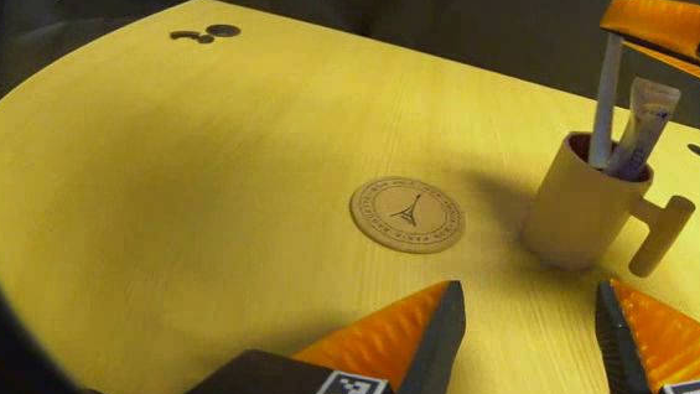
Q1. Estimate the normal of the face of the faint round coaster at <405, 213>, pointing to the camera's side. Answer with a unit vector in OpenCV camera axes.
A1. x=0.14, y=-0.72, z=-0.68

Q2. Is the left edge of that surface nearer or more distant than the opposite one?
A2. Nearer

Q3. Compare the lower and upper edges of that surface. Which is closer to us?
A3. Lower

